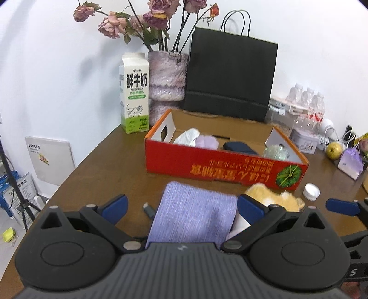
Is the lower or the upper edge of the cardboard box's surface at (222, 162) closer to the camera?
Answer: The upper edge
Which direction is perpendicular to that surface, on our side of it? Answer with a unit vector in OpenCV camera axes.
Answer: x=-0.12, y=0.50, z=-0.86
